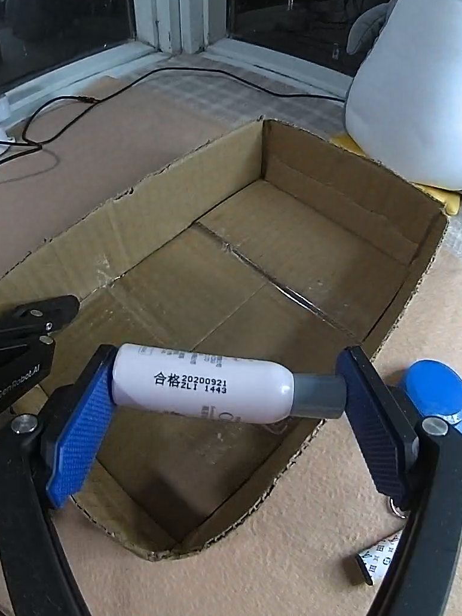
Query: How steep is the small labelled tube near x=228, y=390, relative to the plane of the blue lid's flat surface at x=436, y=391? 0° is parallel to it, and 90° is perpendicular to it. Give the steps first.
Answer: Ends: left x=112, y=373; right x=345, y=398
Axis, right to left (right, down, forward): x=-0.99, y=-0.12, z=-0.07
Other normal: x=0.13, y=-0.65, z=-0.75
Result: 0°
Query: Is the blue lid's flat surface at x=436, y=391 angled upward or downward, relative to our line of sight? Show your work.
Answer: Normal (right, down, forward): x=0.13, y=-0.65, z=-0.75
Result: Up
